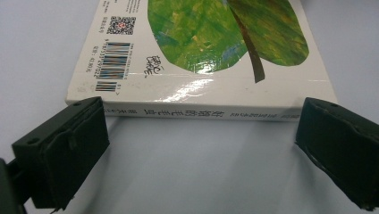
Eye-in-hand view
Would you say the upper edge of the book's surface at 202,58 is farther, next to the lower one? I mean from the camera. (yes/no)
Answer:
yes
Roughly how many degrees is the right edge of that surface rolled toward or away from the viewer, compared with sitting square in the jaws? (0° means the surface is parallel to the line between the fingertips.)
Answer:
away by 1°
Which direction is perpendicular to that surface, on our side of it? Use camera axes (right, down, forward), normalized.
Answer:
x=0.02, y=-0.41, z=-0.91
